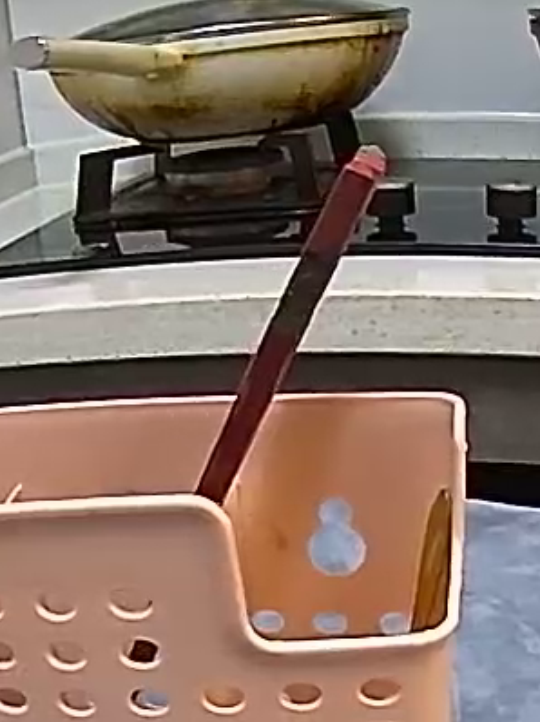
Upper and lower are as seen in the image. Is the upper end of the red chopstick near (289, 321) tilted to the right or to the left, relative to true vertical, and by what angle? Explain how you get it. Ends: upper (372, 146); lower (209, 500)
Axis, lower to upper (right, down, forward): [0.37, -0.86, -0.35]
Up: [-0.08, -0.94, -0.32]
Result: 26 deg right.
